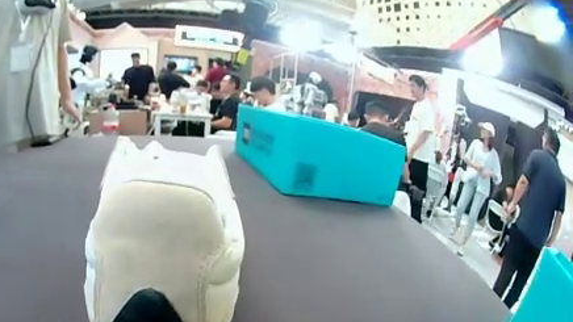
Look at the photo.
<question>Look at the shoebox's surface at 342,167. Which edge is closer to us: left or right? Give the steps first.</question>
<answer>Normal (right, down, forward): [0.41, 0.24, -0.88]
Result: The left edge</answer>
